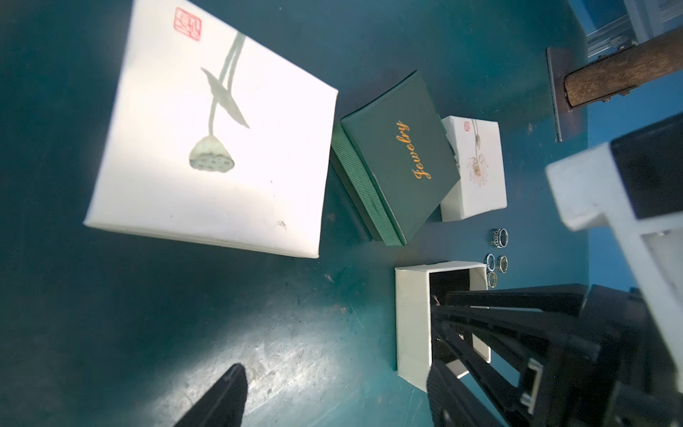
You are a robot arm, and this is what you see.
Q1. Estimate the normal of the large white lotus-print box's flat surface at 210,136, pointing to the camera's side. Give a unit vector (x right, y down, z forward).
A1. (0.55, -0.06, -0.83)

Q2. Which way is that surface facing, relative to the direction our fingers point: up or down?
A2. up

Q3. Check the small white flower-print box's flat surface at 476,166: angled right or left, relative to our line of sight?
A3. right

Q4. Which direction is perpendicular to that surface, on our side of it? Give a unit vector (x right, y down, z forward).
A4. (0.53, -0.05, -0.84)

